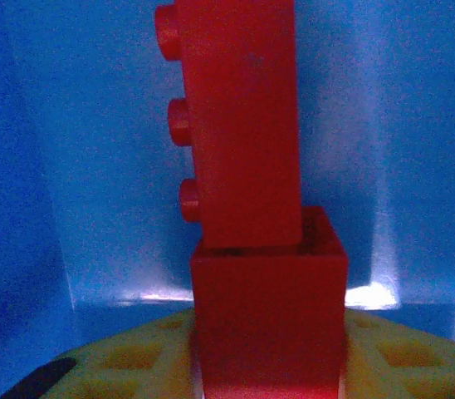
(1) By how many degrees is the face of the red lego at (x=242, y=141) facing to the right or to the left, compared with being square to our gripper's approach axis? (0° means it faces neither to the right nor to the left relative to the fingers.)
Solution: to the left by 1 degree
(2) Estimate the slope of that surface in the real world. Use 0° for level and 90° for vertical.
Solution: 2 degrees
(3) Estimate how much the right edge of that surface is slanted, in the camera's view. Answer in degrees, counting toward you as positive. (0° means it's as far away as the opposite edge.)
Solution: 4
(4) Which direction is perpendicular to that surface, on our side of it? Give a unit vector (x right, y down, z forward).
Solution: [-0.12, 0.25, -0.96]
